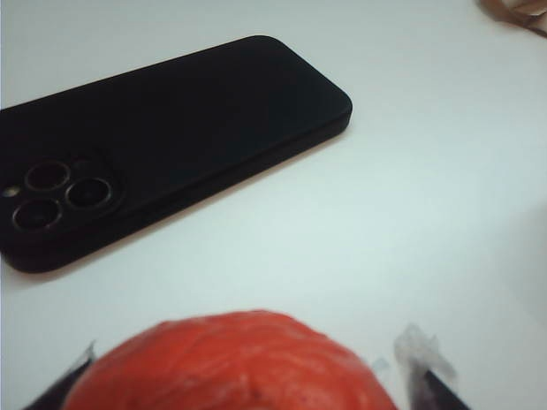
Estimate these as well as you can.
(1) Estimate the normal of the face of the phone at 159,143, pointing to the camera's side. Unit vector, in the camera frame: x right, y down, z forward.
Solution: (0.09, -0.62, -0.78)
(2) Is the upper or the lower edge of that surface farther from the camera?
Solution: Upper
